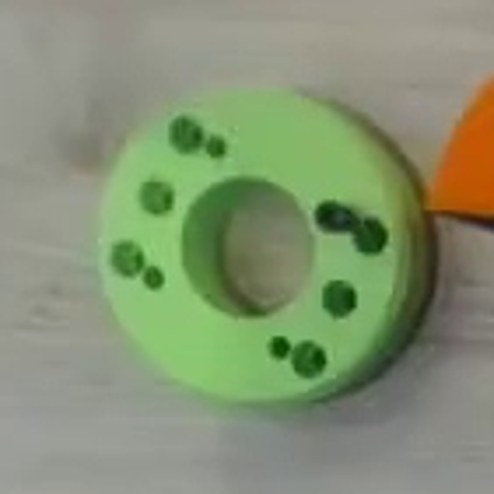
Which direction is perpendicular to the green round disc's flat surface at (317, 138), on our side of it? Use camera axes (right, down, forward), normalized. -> [-0.46, -0.06, -0.89]
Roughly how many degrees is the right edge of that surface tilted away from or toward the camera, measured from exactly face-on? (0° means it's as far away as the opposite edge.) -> toward by 25°
